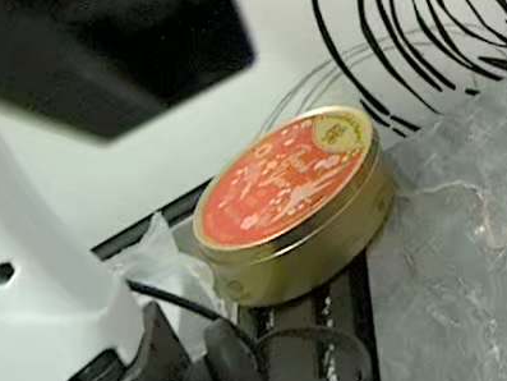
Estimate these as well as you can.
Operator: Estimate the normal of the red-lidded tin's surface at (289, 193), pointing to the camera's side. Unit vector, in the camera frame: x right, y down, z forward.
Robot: [-0.43, -0.72, -0.55]
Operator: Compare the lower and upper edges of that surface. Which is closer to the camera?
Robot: lower
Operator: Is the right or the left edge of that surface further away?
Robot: left
